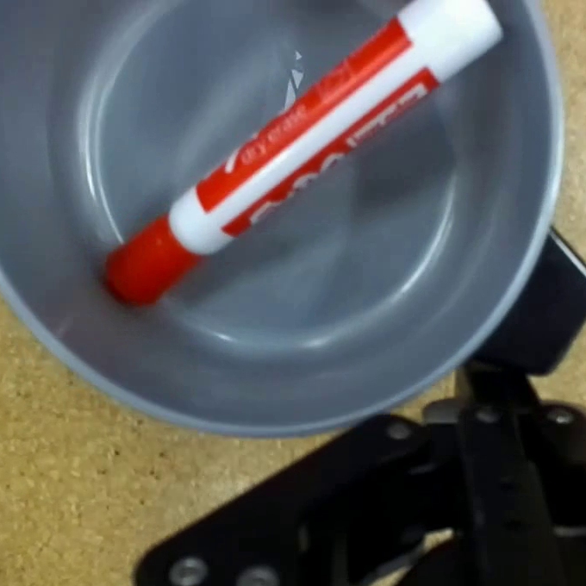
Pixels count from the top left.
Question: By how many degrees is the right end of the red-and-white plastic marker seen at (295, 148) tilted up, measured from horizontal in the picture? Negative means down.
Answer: 38

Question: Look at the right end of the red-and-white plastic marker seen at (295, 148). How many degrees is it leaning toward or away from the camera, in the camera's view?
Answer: toward the camera by 32°

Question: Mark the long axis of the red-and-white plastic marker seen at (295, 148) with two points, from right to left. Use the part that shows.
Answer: (486, 0) and (111, 291)

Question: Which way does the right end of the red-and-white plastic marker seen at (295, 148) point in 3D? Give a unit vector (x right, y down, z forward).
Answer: x=0.69, y=-0.43, z=-0.58

